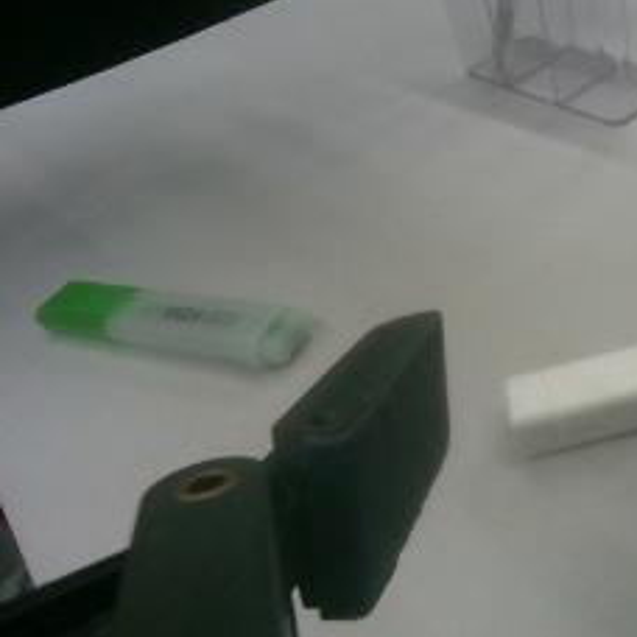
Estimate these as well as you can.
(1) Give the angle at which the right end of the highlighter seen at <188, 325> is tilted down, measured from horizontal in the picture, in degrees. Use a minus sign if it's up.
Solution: 8
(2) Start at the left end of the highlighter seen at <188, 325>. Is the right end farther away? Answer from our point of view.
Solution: no
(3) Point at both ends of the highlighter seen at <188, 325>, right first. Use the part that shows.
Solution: <308, 341> and <39, 305>
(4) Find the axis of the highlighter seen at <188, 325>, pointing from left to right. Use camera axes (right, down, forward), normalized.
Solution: (0.78, 0.11, -0.61)
